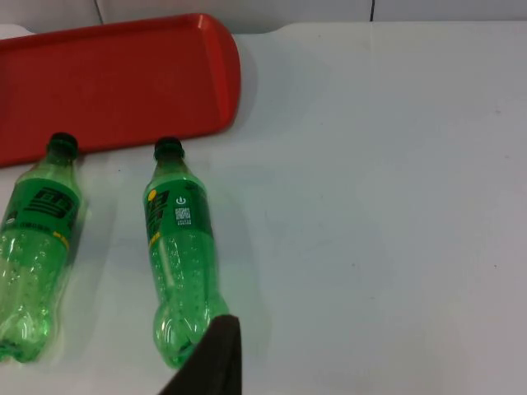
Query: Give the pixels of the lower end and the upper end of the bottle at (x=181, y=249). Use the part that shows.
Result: (x=193, y=365) and (x=170, y=137)
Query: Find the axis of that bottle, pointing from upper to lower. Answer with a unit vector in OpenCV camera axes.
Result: [0.18, 0.77, -0.61]
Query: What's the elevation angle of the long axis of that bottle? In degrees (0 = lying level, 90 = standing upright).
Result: 3°
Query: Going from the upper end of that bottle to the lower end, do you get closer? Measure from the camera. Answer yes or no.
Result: Yes
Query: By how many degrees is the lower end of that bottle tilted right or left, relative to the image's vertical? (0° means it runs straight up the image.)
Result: 6° right
